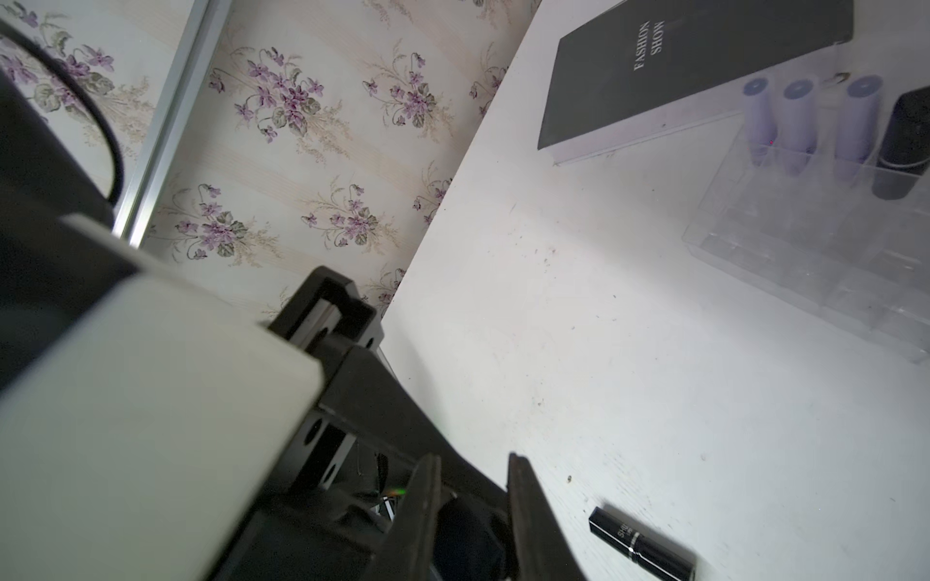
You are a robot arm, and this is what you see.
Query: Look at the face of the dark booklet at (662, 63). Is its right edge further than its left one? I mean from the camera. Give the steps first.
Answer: Normal (right, down, forward): x=-0.70, y=-0.30, z=-0.65
Result: No.
